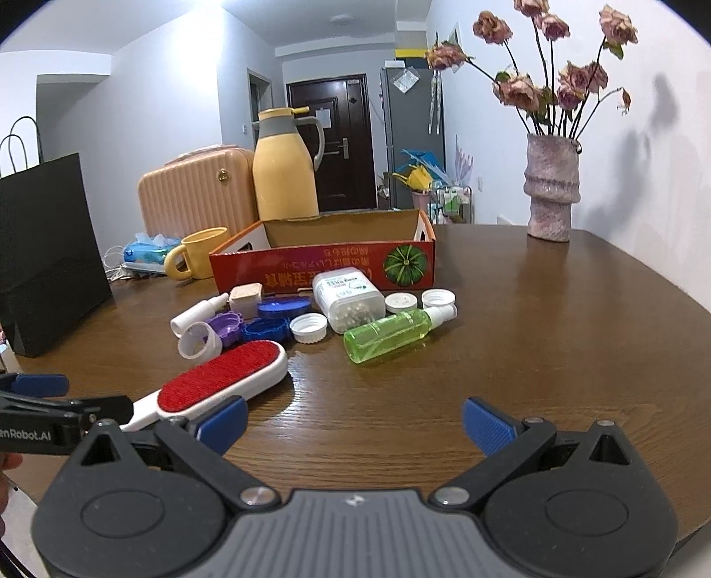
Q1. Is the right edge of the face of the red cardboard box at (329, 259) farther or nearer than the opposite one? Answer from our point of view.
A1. nearer

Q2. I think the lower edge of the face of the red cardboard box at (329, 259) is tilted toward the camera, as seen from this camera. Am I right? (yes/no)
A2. no

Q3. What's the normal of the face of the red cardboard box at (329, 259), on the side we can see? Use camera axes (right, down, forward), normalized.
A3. (-0.10, 0.45, -0.89)

